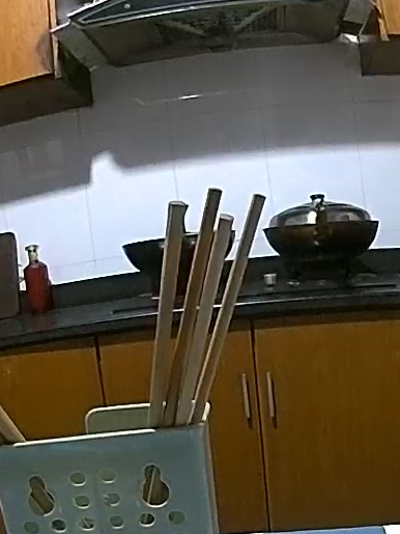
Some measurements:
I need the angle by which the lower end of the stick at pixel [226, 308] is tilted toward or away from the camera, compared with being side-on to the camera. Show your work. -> Ends: lower [194, 424]; upper [260, 194]
Axis, upper to lower (right, down, forward): x=-0.26, y=0.96, z=0.04
Result: Away by 6 degrees.
